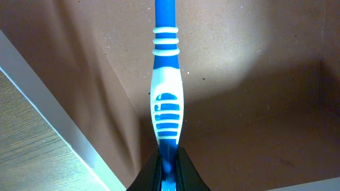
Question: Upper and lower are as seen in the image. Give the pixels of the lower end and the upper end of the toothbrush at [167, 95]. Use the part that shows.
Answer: [167, 190] and [166, 0]

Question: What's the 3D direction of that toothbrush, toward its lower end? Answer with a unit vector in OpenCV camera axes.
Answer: x=0.00, y=0.98, z=0.19

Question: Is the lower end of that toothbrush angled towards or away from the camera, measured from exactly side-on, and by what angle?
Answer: 14 degrees away

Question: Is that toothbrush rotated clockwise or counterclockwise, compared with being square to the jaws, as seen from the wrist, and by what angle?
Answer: 1 degree counterclockwise

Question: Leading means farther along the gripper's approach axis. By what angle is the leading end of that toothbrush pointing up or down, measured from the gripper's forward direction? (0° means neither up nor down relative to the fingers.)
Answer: 75 degrees up

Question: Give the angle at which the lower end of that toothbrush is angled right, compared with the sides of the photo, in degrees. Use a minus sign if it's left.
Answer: 0

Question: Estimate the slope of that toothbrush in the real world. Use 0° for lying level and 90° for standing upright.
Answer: 18 degrees

